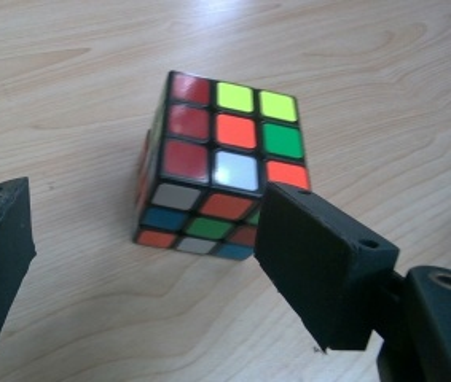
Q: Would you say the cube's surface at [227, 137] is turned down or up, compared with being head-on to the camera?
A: up
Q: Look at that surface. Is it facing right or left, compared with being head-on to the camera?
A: right
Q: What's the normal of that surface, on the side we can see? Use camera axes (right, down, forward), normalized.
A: x=0.39, y=-0.48, z=-0.79
